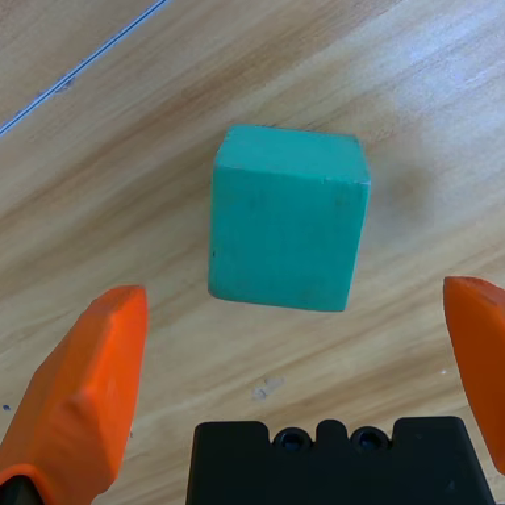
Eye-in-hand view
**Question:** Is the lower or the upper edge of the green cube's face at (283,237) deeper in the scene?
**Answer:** Lower.

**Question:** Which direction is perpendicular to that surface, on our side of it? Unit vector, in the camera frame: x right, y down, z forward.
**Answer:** (-0.10, 0.45, -0.89)

